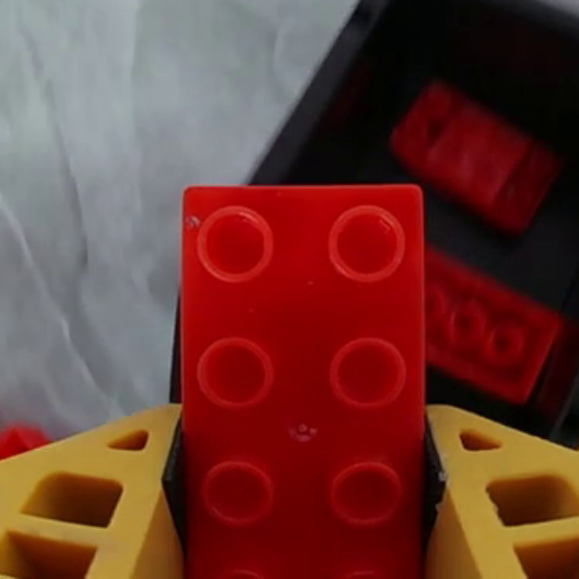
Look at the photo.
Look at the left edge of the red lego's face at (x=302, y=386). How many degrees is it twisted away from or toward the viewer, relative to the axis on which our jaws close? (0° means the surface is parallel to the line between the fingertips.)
Away by 4°
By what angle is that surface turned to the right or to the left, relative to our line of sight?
Left by 4°
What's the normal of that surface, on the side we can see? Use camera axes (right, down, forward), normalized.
x=-0.08, y=-0.02, z=-1.00
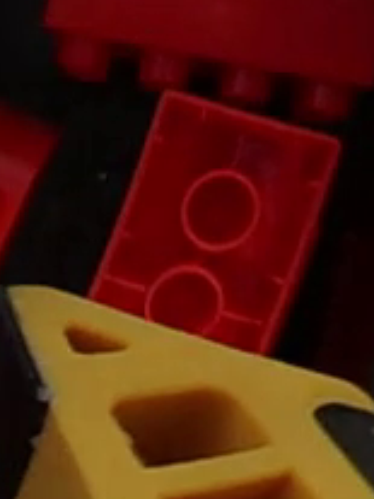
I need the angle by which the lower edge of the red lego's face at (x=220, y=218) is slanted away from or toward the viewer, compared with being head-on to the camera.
Away by 8°
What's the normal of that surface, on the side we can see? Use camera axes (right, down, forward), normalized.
x=0.06, y=0.16, z=-0.99
